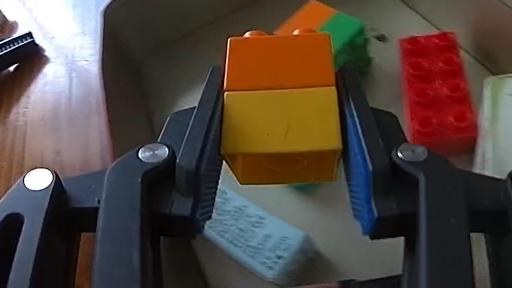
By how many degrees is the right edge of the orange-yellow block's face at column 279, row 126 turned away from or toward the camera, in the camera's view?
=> 3° toward the camera
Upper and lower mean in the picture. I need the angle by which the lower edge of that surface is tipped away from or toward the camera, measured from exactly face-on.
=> 19° toward the camera
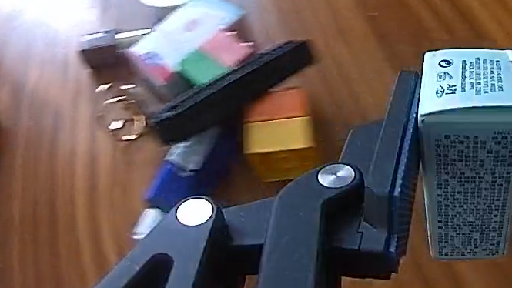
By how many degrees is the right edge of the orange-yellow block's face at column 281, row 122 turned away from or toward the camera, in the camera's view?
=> 15° toward the camera
